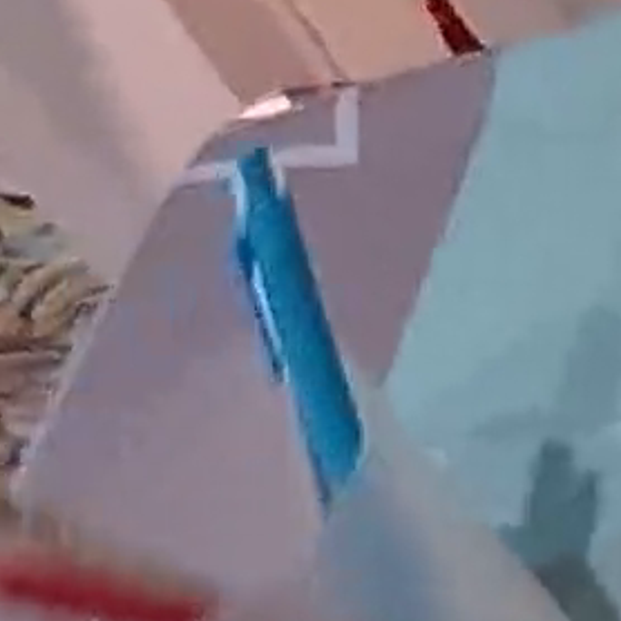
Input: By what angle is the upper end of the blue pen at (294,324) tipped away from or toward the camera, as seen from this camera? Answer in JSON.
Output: {"direction": "toward", "degrees": 5}
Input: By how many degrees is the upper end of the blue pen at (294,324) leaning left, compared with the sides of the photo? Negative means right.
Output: 17
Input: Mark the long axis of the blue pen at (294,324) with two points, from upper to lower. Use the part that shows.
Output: (244,149) and (351,498)
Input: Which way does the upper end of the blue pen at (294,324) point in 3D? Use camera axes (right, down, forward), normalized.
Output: (-0.31, -0.95, -0.07)
